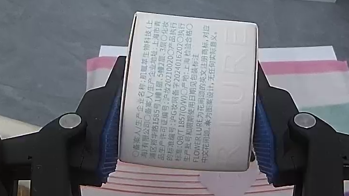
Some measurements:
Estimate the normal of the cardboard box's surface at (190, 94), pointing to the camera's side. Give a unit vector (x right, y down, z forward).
[-0.02, 0.01, -1.00]
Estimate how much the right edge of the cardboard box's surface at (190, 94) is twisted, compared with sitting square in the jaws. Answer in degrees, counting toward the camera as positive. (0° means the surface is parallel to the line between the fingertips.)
0
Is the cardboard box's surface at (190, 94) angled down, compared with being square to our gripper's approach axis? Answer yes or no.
No.
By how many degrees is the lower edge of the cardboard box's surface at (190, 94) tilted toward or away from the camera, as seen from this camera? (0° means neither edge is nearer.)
0°.
